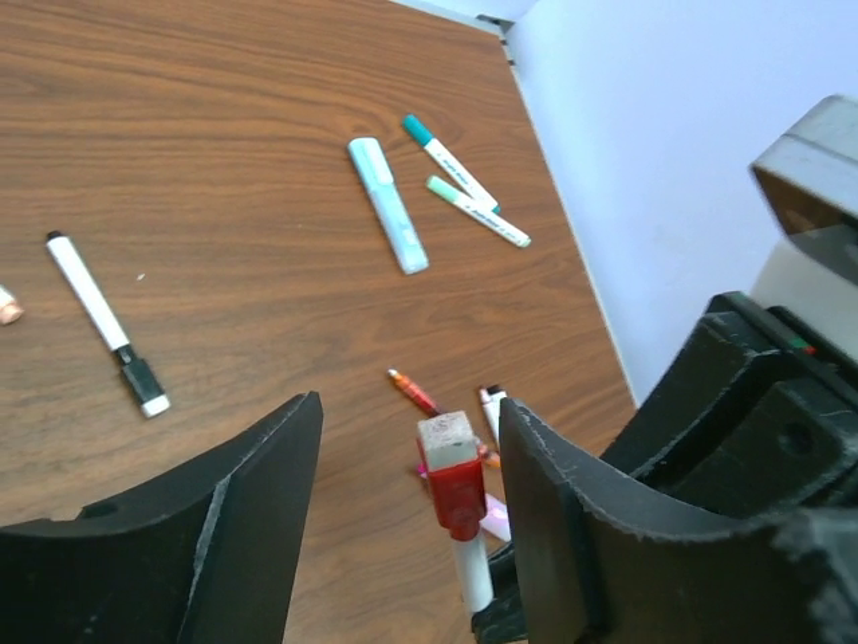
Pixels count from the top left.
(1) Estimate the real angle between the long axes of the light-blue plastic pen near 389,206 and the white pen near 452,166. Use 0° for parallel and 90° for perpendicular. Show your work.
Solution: Ends: upper 360,137; lower 417,272
Axis, lower to upper (right, down, forward): x=-0.39, y=-0.92, z=0.02
Other ends: lower 497,212; upper 404,118
Other axis, upper to lower: x=0.72, y=0.64, z=0.28
Result: 31 degrees
